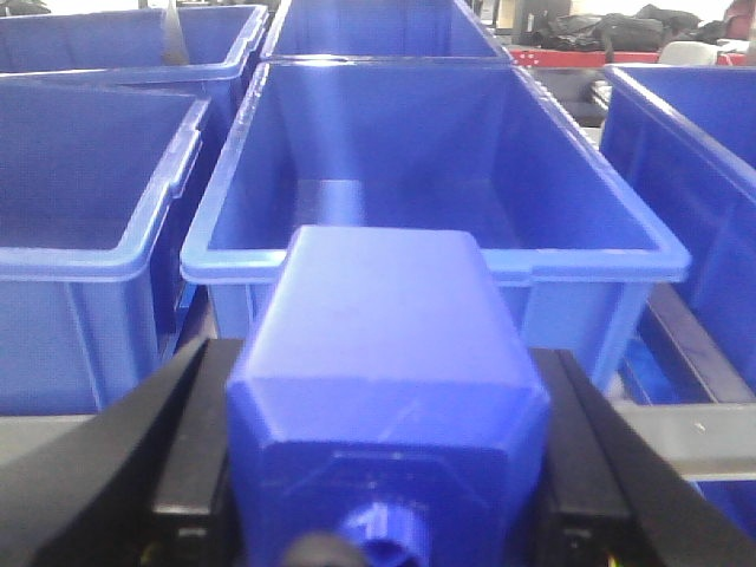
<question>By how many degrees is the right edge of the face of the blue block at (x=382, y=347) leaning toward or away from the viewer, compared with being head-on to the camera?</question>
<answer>4° away</answer>
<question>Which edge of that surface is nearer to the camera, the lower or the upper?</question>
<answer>lower</answer>
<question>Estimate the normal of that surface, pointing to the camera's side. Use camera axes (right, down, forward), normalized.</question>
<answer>[0.04, -0.86, -0.50]</answer>
